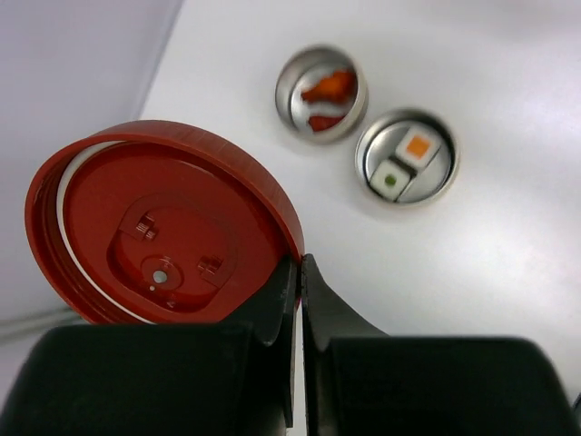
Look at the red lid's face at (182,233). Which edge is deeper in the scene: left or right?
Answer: Left.
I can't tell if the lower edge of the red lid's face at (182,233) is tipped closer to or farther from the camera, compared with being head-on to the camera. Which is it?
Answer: Farther.
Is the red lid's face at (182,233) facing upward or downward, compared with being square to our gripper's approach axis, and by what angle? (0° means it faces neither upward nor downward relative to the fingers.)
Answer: Up by 20 deg.
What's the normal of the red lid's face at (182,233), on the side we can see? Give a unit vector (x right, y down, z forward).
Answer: x=-0.14, y=0.50, z=-0.86
